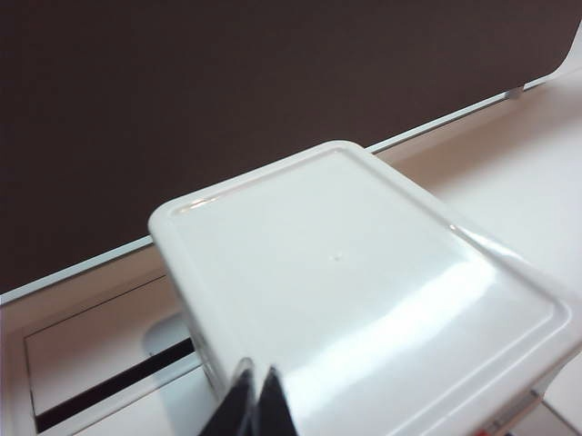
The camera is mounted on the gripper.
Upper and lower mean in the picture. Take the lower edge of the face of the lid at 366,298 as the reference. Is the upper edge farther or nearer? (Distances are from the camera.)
farther
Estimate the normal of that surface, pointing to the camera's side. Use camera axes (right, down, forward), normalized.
[-0.06, -0.76, -0.65]
